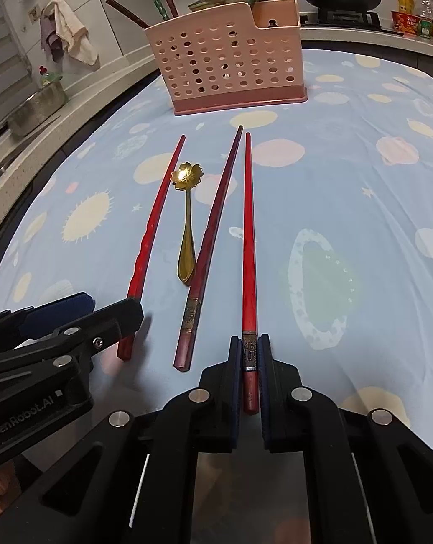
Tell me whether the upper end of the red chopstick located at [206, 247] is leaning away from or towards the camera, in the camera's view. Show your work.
Ends: upper [241, 125]; lower [180, 371]
Axis, lower to upper (right, down, forward): x=0.17, y=-0.85, z=0.50
Result: away
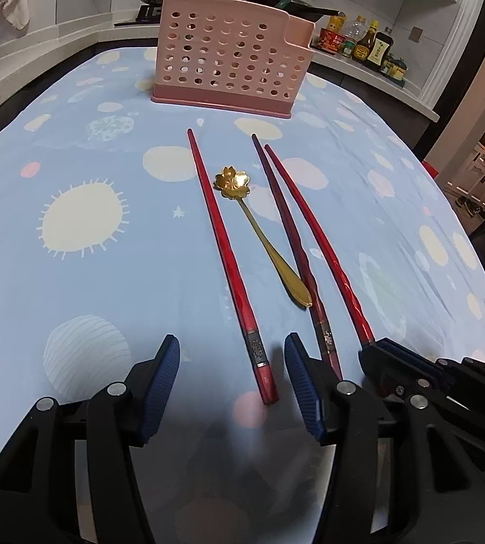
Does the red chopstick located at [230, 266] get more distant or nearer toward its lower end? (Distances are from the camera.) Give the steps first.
Ends: lower [272, 403]; upper [188, 129]
Axis, upper to lower (right, down, forward): x=0.28, y=0.85, z=-0.44
Result: nearer
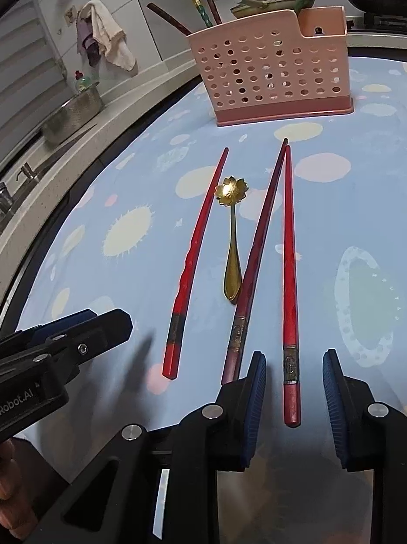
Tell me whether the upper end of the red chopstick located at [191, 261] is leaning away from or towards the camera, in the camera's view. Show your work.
Ends: upper [227, 147]; lower [168, 378]
Axis, lower to upper (right, down, forward): x=0.17, y=-0.81, z=0.56
Result: away
